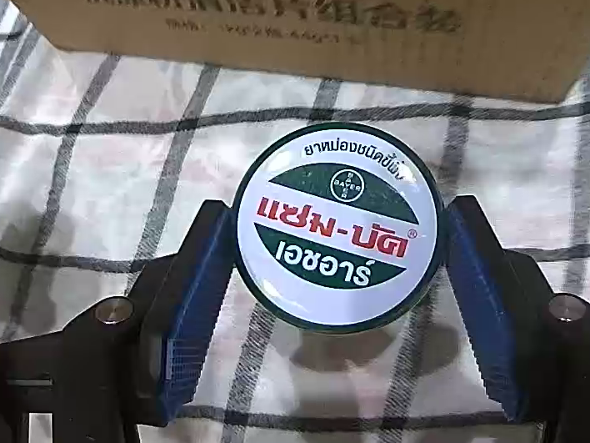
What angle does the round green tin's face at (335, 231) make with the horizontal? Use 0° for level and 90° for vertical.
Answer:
6°
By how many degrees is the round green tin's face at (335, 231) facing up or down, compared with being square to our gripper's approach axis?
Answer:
38° up
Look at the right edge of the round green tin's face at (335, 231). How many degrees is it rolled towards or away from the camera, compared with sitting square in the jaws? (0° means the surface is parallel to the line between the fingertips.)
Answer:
4° towards the camera
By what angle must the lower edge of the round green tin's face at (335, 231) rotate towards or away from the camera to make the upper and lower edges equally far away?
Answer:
turn it 6° away from the camera
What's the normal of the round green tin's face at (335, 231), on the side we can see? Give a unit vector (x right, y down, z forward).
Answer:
[-0.14, -0.13, -0.98]
